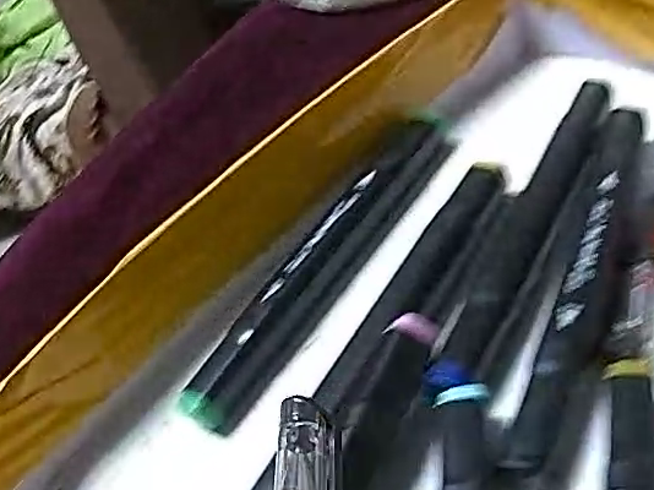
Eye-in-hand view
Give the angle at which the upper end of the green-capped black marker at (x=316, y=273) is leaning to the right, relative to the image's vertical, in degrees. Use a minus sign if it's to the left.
39
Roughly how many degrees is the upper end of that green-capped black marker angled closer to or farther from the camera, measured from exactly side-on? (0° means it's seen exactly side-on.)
29 degrees farther
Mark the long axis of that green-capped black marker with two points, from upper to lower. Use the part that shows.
(x=438, y=126) and (x=196, y=424)
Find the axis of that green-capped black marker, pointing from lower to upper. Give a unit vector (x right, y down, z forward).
[0.55, -0.68, 0.49]
